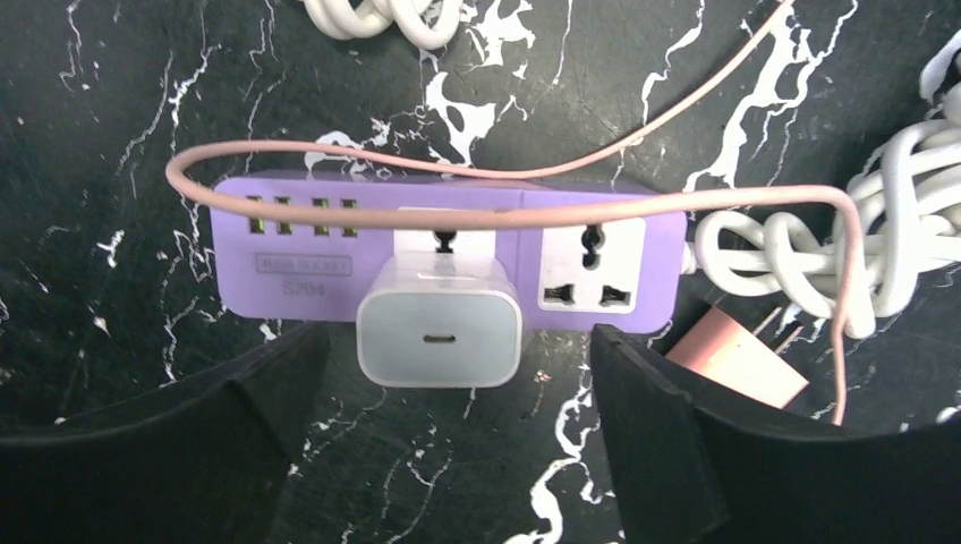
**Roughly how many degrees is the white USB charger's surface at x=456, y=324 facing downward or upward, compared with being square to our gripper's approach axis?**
Up by 36 degrees

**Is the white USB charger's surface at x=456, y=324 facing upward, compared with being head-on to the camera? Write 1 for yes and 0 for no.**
0

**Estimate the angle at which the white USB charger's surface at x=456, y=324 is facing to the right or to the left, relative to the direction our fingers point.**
Right by 2 degrees

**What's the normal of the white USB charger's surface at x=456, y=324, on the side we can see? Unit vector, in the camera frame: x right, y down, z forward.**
x=0.03, y=0.23, z=-0.97

